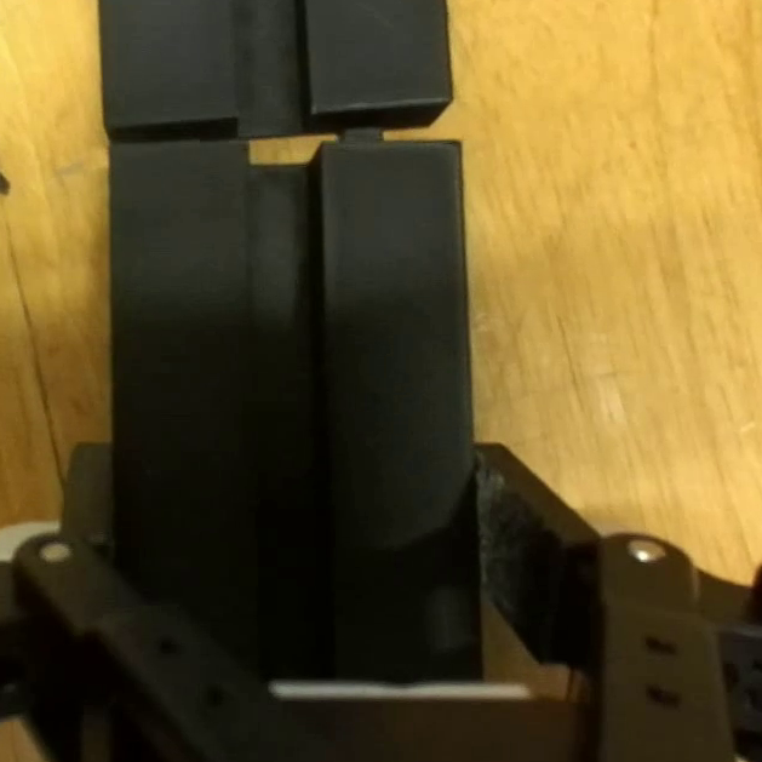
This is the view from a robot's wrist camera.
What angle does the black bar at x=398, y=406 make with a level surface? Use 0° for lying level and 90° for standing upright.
1 degree

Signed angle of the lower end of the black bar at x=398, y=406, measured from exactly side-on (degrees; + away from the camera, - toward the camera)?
-1

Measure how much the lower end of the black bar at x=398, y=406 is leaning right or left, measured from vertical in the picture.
1 degree right

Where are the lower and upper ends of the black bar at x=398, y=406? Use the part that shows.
x=402, y=682 and x=393, y=137

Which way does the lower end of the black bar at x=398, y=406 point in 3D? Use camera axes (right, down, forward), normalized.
(0.01, 1.00, -0.04)

